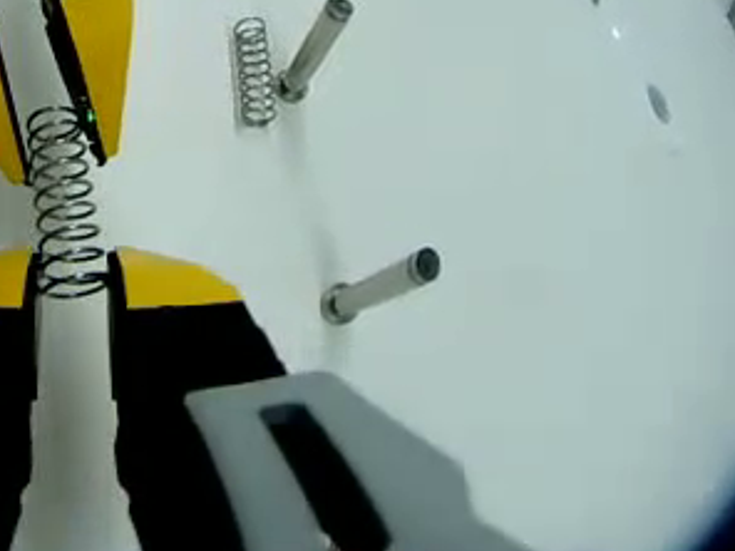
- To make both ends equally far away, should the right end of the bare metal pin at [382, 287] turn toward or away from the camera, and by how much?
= turn it away from the camera by 55 degrees
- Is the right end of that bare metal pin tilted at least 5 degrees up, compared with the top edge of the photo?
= yes
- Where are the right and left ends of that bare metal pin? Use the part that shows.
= [439, 259] and [322, 311]
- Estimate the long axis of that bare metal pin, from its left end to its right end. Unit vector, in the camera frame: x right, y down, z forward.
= (0.53, -0.23, -0.82)
